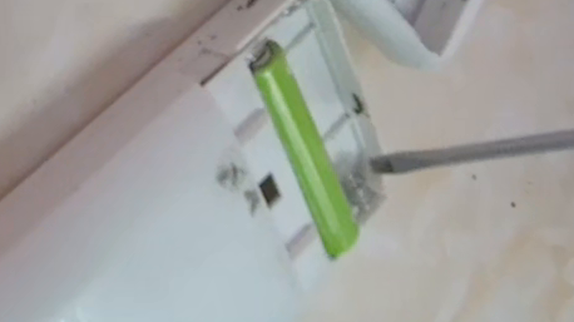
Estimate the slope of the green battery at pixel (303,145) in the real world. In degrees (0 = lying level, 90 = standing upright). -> 4°
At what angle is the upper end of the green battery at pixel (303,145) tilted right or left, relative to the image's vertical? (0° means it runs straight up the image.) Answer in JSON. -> {"direction": "left", "degrees": 24}
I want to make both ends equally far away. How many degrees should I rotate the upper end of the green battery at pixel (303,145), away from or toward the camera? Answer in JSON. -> {"turn": "away", "degrees": 33}
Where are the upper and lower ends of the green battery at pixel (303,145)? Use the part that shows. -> (258,45) and (350,252)
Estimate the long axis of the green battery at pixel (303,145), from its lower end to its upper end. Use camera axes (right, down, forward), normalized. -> (-0.36, -0.76, -0.54)
